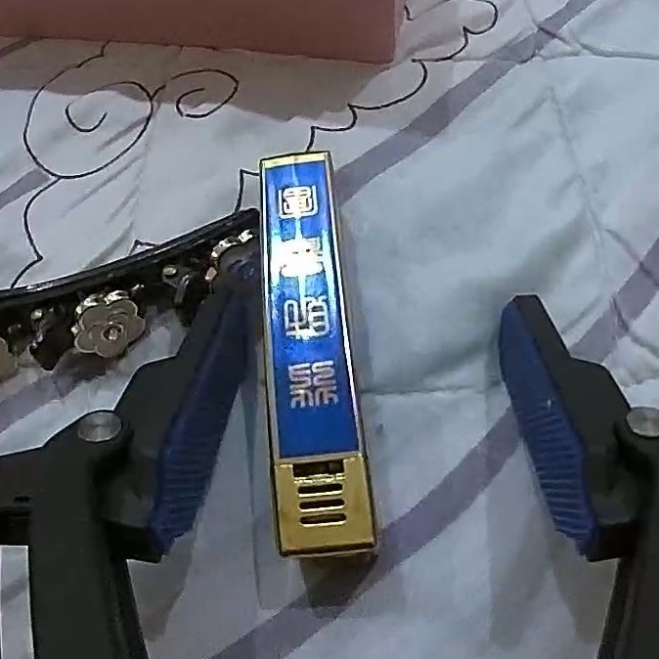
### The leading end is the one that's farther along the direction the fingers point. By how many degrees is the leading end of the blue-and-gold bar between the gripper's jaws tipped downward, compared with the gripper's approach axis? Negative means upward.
-34

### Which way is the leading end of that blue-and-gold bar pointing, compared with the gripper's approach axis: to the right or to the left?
to the left

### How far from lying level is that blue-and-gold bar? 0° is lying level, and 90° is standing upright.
1°

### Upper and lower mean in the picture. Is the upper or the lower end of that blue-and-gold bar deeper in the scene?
the upper end

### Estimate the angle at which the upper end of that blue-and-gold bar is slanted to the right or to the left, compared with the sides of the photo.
to the left by 5°

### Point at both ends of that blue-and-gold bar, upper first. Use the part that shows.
[297, 152] and [330, 559]

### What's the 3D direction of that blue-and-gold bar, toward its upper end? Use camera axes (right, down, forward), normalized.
x=-0.08, y=-0.90, z=0.43

